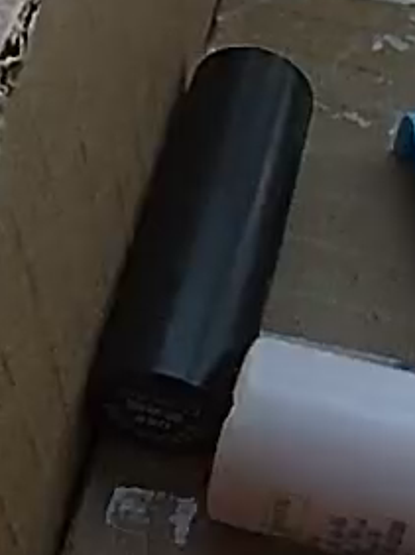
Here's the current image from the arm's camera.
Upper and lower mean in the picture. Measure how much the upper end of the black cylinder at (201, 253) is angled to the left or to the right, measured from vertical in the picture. 16 deg to the right
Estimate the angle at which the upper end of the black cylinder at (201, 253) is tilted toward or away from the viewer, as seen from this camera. 36 deg away from the viewer
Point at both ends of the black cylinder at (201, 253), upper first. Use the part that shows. (261, 47) and (139, 457)
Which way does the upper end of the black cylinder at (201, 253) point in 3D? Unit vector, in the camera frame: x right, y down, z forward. x=0.23, y=-0.80, z=0.55
